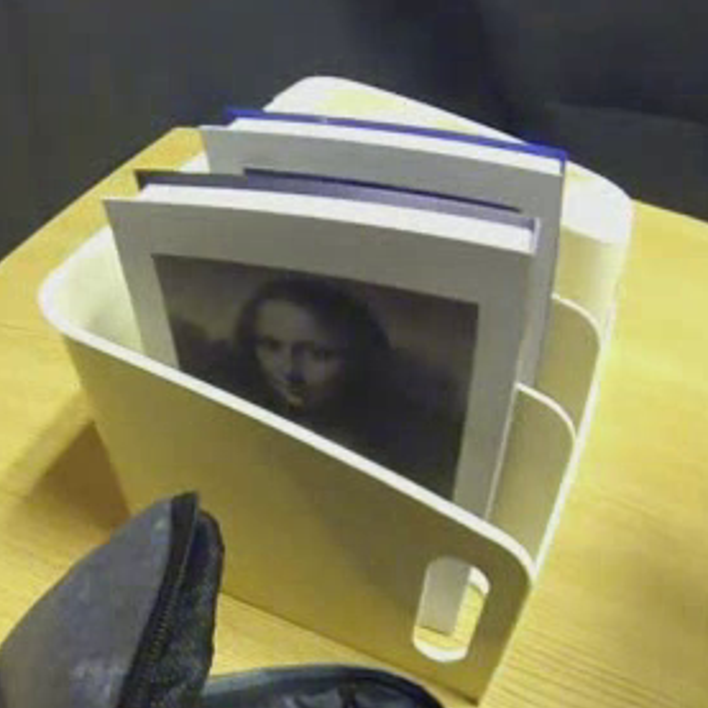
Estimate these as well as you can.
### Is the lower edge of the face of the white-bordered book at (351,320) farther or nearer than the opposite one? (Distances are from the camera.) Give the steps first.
Normal (right, down, forward): [-0.36, 0.52, -0.77]
Result: Farther

